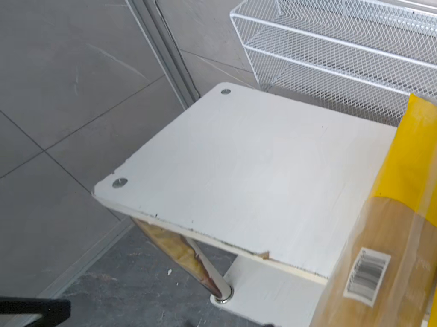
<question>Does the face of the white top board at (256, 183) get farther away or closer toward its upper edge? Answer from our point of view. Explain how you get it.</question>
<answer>Normal (right, down, forward): (-0.32, -0.68, -0.66)
Result: Farther away</answer>
